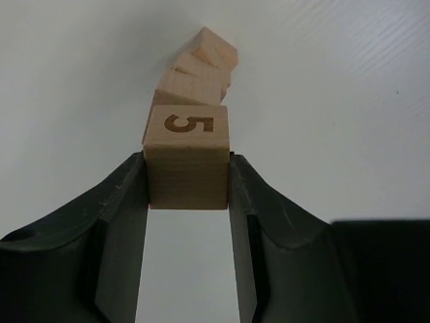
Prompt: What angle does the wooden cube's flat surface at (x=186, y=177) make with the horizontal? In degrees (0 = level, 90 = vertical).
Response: 2°

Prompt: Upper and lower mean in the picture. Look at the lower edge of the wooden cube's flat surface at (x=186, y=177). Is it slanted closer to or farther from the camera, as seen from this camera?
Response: Farther

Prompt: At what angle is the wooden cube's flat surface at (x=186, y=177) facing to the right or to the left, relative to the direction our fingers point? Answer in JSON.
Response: {"direction": "left", "degrees": 2}

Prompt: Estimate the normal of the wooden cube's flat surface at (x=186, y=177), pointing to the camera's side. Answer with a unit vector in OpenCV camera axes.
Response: x=0.00, y=0.55, z=-0.83

